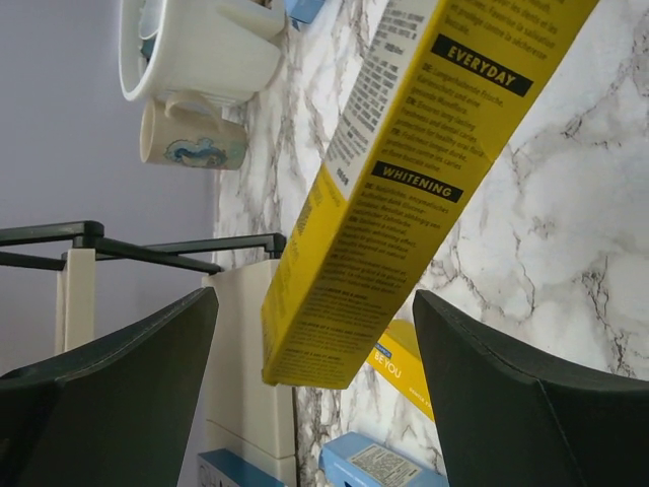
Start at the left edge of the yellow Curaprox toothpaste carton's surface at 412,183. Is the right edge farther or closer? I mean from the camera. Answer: farther
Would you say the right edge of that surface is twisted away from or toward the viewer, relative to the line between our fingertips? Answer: away
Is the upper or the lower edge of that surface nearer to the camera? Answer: upper
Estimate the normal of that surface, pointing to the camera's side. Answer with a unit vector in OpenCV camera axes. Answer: (0.14, 0.55, -0.83)
